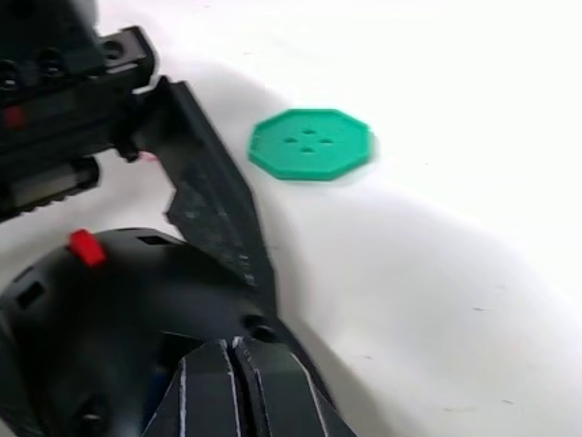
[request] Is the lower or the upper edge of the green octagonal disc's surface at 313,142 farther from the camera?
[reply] the upper edge
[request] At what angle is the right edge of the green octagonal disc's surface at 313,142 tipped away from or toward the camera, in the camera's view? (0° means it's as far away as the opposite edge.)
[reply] away from the camera by 5 deg
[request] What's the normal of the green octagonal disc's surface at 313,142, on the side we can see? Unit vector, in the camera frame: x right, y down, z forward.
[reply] [0.03, -0.80, -0.61]
